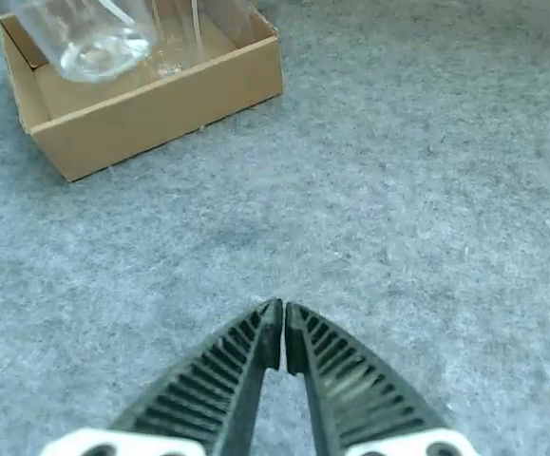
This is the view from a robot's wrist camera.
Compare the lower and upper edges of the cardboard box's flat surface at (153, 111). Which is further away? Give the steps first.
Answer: Normal (right, down, forward): [0.46, 0.69, -0.55]
Result: the lower edge
